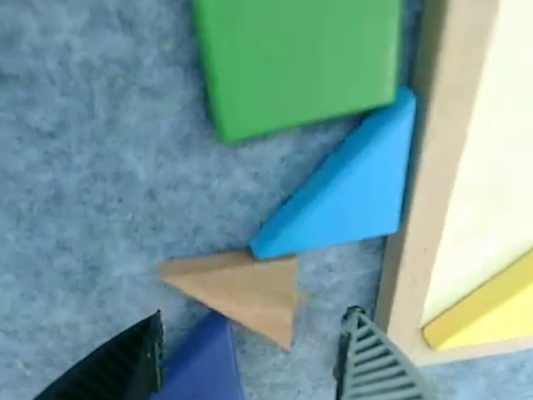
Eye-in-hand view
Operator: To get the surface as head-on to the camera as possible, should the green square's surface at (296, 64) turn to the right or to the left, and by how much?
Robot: Turn it 18 degrees left.
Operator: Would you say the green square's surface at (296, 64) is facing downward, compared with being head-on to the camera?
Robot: Yes.
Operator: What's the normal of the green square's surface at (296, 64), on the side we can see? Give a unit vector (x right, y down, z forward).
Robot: [0.24, 0.52, -0.82]
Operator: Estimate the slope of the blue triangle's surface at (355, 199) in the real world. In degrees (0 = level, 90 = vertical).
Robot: 1 degree.
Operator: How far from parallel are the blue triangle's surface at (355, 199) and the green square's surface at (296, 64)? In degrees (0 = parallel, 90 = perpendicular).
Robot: 3 degrees.
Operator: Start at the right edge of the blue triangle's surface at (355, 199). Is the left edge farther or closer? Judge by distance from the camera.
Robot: Closer.
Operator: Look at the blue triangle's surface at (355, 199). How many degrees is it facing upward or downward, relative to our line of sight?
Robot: 35 degrees down.
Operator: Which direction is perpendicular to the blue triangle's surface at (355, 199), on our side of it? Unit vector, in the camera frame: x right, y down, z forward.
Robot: [0.20, 0.54, -0.82]
